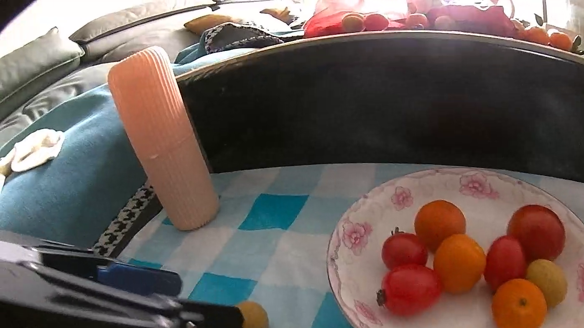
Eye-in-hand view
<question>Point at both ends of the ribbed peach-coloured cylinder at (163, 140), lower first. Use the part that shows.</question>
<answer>(200, 226) and (135, 53)</answer>
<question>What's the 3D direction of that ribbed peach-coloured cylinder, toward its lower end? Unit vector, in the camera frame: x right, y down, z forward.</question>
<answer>x=0.18, y=0.89, z=0.42</answer>
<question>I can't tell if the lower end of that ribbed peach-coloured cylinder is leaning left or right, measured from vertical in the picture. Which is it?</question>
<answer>Right.</answer>
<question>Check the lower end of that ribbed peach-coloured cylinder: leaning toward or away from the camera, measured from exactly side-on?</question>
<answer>Away from the camera.</answer>
